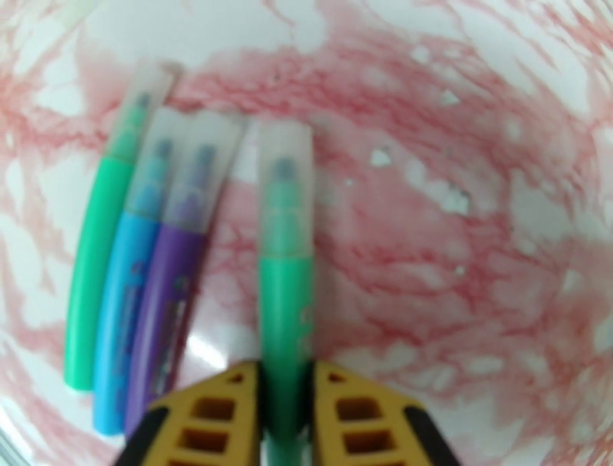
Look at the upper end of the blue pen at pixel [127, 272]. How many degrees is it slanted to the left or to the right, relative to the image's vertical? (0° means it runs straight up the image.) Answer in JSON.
{"direction": "right", "degrees": 12}
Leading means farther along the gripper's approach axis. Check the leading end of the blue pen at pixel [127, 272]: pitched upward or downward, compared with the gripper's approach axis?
Up.
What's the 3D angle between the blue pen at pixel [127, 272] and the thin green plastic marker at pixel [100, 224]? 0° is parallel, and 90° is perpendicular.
2 degrees.
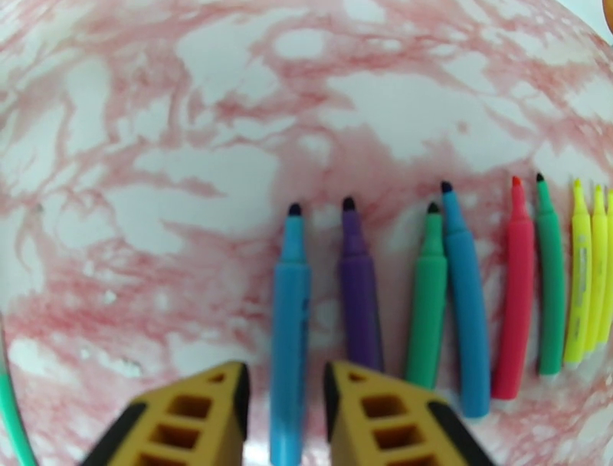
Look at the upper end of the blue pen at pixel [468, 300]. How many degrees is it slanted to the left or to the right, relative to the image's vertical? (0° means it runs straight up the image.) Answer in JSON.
{"direction": "left", "degrees": 7}
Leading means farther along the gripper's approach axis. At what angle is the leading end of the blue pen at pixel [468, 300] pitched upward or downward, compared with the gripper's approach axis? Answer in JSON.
{"direction": "up", "degrees": 51}
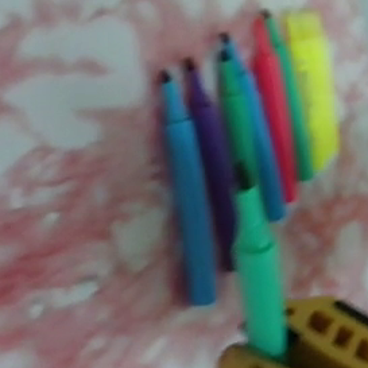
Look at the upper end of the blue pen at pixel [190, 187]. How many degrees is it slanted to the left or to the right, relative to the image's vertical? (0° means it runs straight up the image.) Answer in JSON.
{"direction": "left", "degrees": 9}
